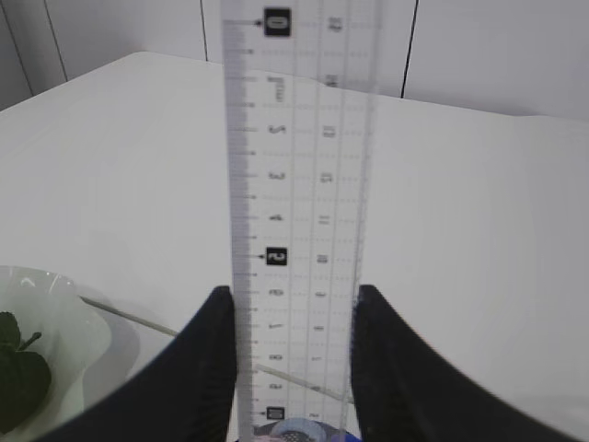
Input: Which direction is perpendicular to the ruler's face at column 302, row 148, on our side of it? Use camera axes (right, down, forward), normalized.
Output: x=-0.03, y=0.40, z=-0.92
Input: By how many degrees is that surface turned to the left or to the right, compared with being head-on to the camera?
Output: left by 1°
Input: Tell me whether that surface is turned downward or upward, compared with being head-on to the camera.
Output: down
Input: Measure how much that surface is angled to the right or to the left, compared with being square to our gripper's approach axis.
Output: left by 3°
